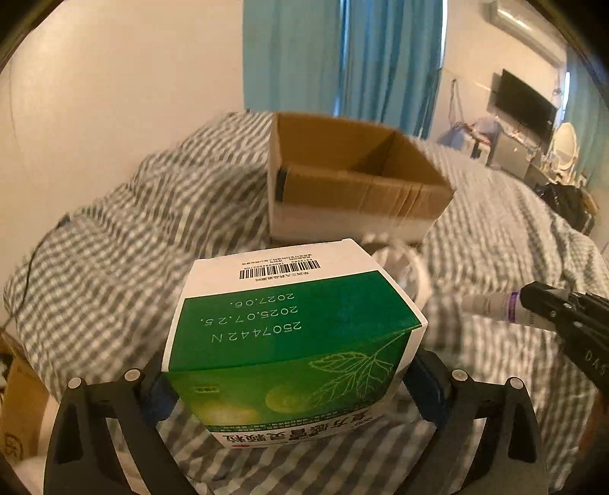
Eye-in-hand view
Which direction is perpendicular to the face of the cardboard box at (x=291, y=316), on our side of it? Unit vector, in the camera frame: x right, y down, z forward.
[-0.03, -0.87, -0.50]
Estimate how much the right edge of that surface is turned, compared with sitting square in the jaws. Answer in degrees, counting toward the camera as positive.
4
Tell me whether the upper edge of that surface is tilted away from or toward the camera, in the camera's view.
away from the camera
